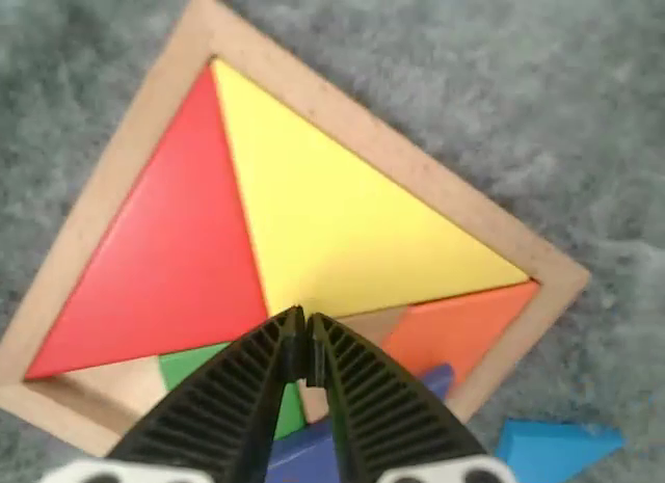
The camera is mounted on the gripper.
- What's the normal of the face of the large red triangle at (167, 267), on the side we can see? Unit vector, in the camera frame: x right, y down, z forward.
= [0.00, 0.26, -0.97]
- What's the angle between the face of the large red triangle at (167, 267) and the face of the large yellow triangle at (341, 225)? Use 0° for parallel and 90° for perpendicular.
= 1°
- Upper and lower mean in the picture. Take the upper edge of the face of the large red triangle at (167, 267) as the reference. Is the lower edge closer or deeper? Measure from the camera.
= Deeper
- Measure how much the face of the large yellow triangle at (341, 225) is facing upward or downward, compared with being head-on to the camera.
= Downward by 13°
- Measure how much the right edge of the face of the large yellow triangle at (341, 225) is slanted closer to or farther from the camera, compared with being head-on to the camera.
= Farther from the camera by 1°
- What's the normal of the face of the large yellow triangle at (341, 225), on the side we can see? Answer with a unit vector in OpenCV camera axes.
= [-0.01, 0.25, -0.97]
